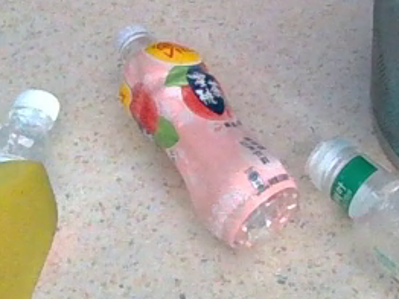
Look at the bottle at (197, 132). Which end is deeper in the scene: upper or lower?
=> upper
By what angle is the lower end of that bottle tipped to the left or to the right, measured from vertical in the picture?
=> right by 36 deg
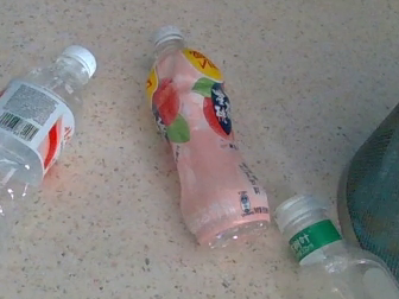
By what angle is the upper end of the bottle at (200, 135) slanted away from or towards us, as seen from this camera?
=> away by 28 deg
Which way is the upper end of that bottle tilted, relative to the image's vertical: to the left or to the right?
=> left
